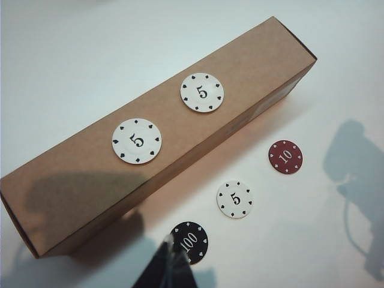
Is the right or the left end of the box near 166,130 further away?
Right
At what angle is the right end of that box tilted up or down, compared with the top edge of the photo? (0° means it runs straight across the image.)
Up by 34 degrees
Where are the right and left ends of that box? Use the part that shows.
304,37 and 16,231
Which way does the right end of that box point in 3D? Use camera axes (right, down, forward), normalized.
x=0.78, y=-0.56, z=0.28
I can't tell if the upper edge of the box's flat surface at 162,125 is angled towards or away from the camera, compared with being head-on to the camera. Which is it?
Away
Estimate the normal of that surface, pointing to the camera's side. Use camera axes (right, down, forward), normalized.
x=0.12, y=-0.30, z=-0.95
